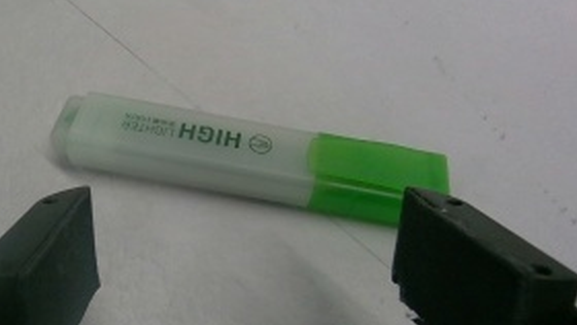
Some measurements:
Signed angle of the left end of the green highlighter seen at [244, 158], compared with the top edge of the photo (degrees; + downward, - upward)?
-11
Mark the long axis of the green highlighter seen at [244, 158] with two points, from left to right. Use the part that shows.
[54, 120] and [446, 199]
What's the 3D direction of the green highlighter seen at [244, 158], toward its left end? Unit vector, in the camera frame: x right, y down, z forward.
(-0.97, -0.20, -0.10)
